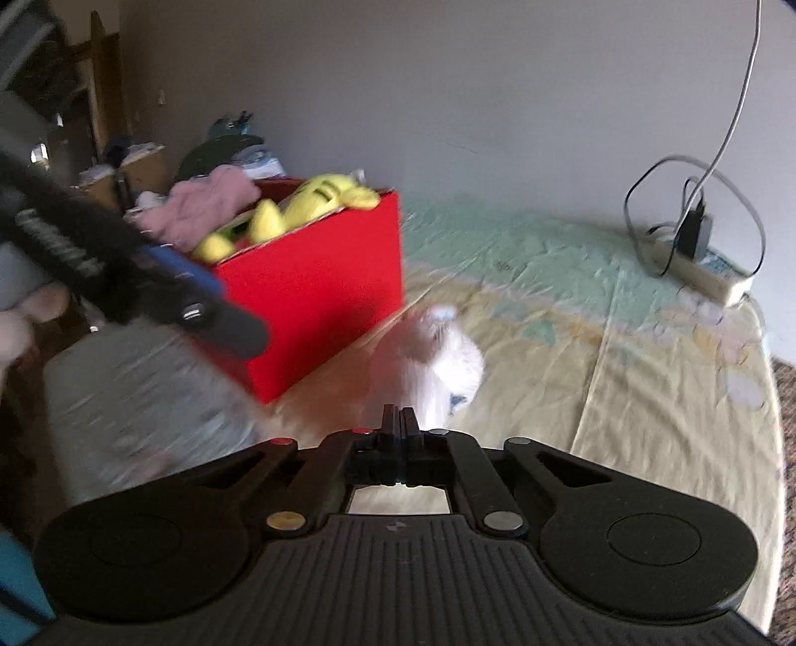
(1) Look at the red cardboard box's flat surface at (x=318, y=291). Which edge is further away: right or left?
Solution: The right edge.
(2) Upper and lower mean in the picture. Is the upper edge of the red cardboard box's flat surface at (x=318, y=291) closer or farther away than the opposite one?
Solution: Closer.
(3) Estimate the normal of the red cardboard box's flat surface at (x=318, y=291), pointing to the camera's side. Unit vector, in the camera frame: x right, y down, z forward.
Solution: [0.78, 0.33, -0.53]
